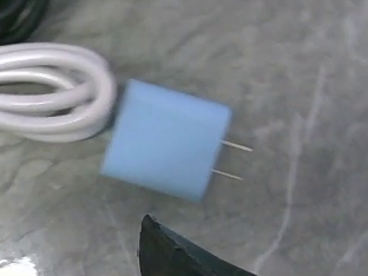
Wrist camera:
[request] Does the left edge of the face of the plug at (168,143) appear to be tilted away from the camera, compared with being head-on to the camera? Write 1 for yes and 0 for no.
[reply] 0
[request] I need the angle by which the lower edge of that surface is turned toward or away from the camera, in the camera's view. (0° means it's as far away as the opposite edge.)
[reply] Toward by 1 deg.
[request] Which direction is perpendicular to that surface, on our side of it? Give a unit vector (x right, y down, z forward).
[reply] [0.18, -0.02, -0.98]
